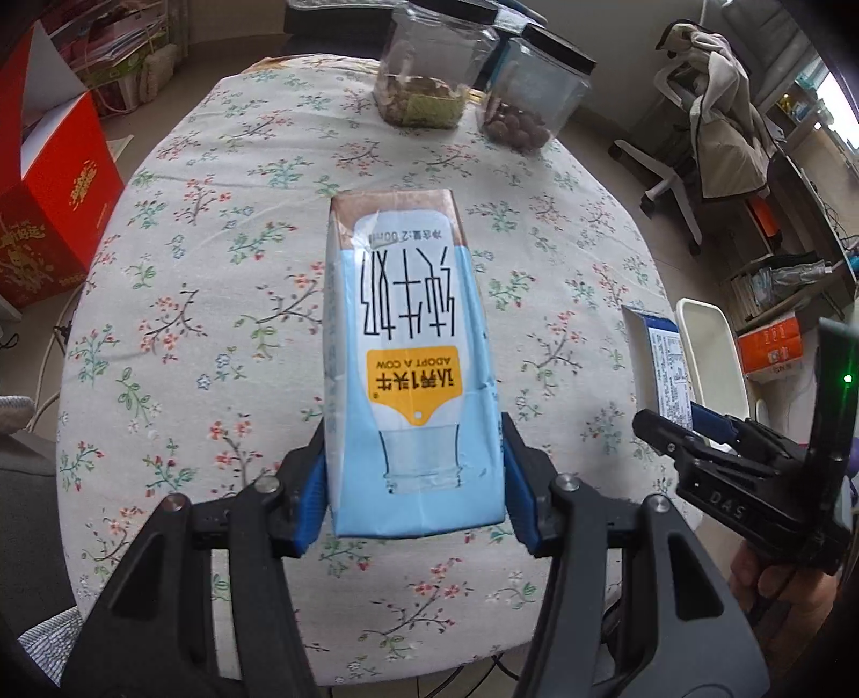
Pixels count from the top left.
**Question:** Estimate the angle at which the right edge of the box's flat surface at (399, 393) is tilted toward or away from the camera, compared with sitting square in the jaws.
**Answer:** 3° away.

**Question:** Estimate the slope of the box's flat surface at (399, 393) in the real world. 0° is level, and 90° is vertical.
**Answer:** 13°.

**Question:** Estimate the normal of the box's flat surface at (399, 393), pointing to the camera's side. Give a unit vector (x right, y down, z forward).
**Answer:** (0.11, -0.23, -0.97)

